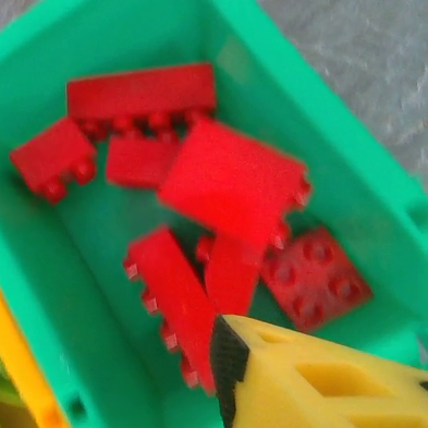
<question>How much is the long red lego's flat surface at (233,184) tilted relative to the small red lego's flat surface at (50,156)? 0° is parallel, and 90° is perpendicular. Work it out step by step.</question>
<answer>Normal (right, down, forward): [0.02, 0.00, -1.00]
Other normal: [0.04, -0.10, -0.99]
Result: 6 deg</answer>
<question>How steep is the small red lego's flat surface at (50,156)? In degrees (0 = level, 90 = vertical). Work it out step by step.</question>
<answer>Normal (right, down, forward): [0.04, -0.10, -0.99]
Up: [0.02, -0.06, -1.00]
Result: 3 deg</answer>
